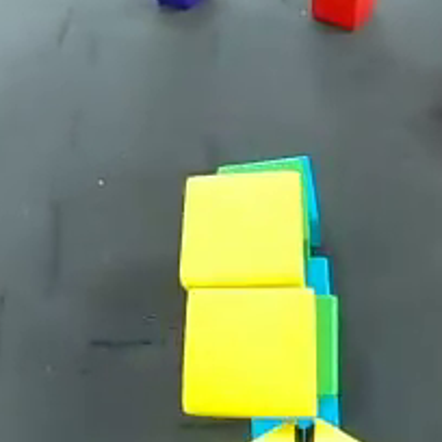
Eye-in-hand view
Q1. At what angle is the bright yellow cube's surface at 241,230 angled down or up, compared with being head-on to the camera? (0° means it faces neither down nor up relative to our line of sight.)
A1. Up by 23°

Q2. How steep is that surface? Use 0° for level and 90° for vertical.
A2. 2°

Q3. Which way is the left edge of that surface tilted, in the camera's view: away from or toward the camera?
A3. Away

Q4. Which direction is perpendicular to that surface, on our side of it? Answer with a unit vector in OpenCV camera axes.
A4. (-0.18, -0.40, -0.90)

